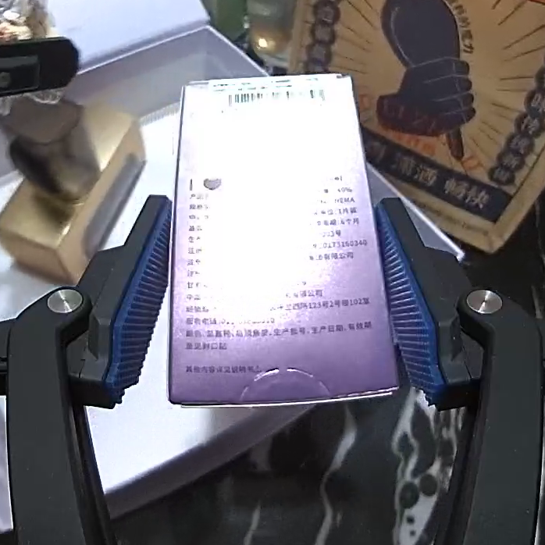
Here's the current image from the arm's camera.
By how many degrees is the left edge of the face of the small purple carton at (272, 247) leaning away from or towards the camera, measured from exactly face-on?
0 degrees

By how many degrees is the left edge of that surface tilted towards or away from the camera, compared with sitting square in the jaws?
0 degrees

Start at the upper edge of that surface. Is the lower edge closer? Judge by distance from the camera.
yes

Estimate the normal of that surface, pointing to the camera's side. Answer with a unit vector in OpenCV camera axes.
x=0.00, y=-0.32, z=-0.95

